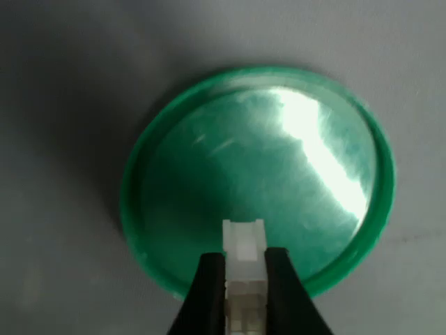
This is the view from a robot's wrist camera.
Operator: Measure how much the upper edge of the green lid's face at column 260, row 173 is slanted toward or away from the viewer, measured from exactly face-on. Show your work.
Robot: Normal (right, down, forward): [0.06, 0.43, -0.90]
Result: 26 degrees toward the viewer
